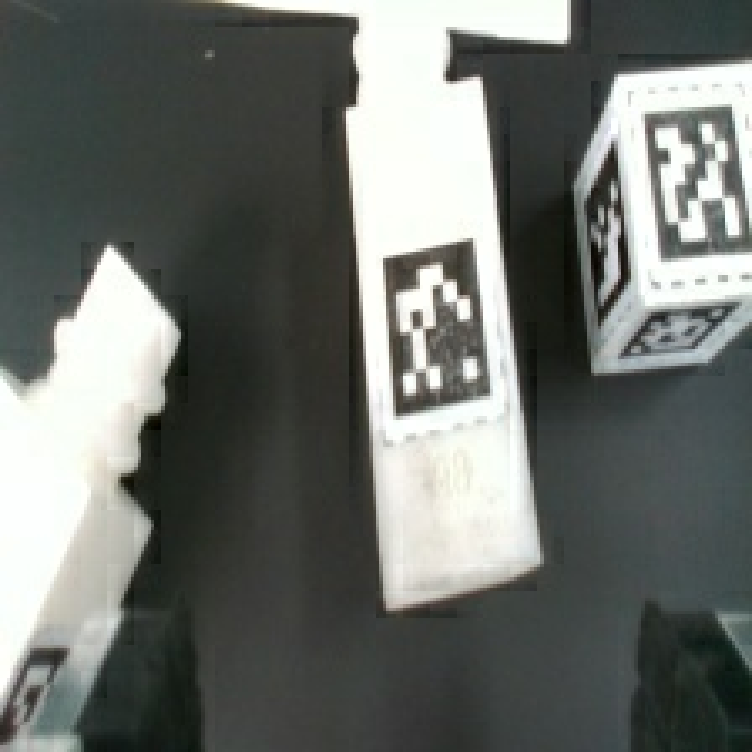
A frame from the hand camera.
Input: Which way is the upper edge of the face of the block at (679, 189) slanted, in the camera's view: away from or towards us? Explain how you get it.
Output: Normal (right, down, forward): [-0.02, -0.25, -0.97]
Result: away
